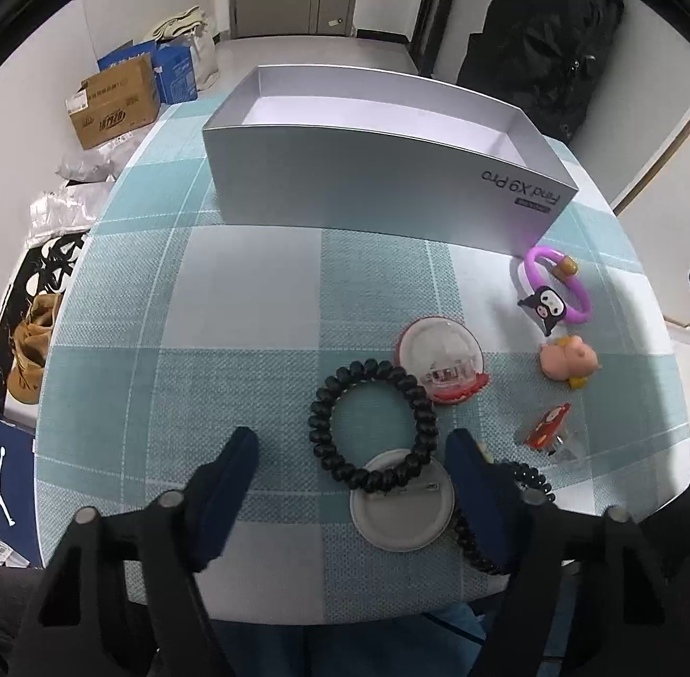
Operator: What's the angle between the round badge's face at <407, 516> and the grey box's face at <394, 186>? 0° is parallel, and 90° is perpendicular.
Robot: 88 degrees
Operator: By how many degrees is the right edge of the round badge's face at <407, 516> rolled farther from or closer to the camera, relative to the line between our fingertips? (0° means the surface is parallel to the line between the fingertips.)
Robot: 5 degrees farther
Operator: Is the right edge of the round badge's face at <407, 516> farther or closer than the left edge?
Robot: farther
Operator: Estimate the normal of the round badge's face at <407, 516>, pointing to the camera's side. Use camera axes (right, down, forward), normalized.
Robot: [0.09, -0.44, -0.89]
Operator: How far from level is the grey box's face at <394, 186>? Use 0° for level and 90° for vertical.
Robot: 90 degrees
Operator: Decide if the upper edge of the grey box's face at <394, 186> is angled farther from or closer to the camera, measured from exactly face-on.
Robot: closer
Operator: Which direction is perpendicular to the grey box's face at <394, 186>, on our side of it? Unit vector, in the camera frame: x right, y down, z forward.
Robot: [-0.04, 0.91, -0.41]
